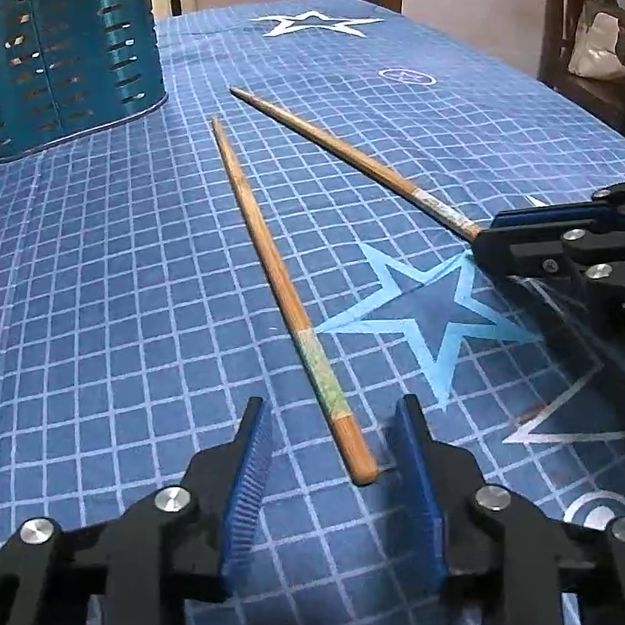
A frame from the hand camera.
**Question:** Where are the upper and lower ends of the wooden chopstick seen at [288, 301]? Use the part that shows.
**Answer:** [212, 117] and [370, 482]

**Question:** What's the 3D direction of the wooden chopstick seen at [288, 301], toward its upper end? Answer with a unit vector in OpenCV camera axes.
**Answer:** x=-0.33, y=-0.70, z=0.64

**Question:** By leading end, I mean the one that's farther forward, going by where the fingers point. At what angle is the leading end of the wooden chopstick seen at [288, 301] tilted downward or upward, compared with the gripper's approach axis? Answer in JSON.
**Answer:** {"direction": "up", "degrees": 32}

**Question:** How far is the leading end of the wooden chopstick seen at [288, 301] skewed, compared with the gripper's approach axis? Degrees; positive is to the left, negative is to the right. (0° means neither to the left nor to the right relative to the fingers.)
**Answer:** 24

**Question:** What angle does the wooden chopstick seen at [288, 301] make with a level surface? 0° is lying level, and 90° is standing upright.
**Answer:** 0 degrees.

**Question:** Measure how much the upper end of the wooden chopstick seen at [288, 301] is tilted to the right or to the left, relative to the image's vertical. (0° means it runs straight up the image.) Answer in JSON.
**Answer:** {"direction": "left", "degrees": 23}

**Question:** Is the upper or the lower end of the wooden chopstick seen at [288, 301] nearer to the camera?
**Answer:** Lower.

